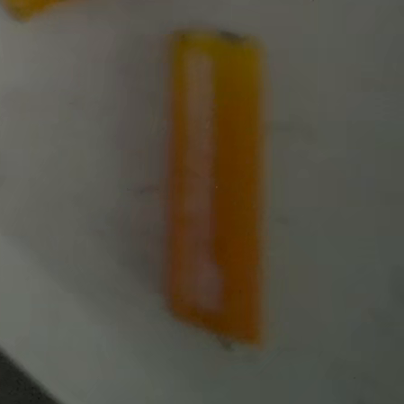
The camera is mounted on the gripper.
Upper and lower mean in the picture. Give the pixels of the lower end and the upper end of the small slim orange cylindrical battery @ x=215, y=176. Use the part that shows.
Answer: x=211, y=331 and x=219, y=31
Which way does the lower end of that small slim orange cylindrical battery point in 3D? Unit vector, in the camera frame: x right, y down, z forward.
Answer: (-0.15, 0.98, 0.15)
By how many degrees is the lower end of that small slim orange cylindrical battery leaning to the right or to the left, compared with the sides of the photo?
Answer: 1 deg to the left.
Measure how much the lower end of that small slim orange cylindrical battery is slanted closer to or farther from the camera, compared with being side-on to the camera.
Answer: 7 deg farther from the camera.
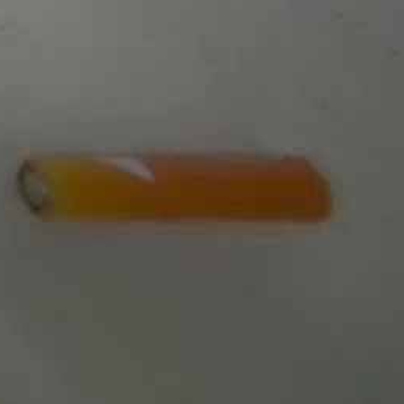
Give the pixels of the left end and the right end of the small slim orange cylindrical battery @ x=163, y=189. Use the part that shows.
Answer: x=19, y=189 and x=329, y=188
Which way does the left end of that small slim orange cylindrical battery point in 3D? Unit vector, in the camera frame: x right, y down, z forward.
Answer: (-0.83, 0.12, -0.54)
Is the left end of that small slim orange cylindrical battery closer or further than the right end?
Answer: Closer.
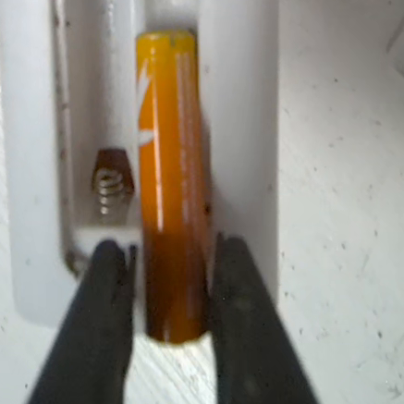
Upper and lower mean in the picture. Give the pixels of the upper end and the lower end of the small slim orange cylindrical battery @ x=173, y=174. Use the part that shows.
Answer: x=164, y=31 and x=183, y=342
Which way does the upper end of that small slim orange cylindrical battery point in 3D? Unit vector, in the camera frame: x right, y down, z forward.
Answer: (-0.06, -0.96, -0.26)
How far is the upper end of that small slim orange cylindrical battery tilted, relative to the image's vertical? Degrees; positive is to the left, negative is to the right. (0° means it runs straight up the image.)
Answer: 4
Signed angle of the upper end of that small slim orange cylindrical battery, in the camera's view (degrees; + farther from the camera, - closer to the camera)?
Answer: -14
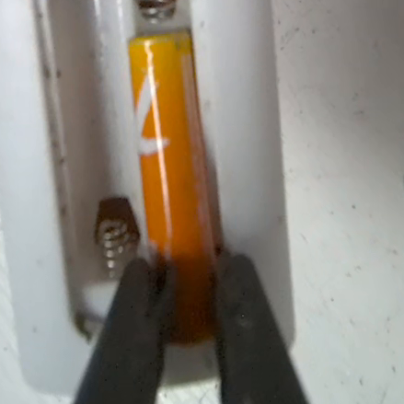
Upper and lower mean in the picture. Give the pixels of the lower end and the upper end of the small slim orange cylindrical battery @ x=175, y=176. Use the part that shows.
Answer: x=199, y=342 and x=154, y=33
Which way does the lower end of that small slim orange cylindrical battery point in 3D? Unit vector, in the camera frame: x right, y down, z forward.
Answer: (0.15, 0.94, 0.32)
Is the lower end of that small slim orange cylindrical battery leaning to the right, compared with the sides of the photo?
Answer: Yep.
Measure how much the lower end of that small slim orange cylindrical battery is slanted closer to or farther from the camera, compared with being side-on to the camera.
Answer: 17 deg farther from the camera.
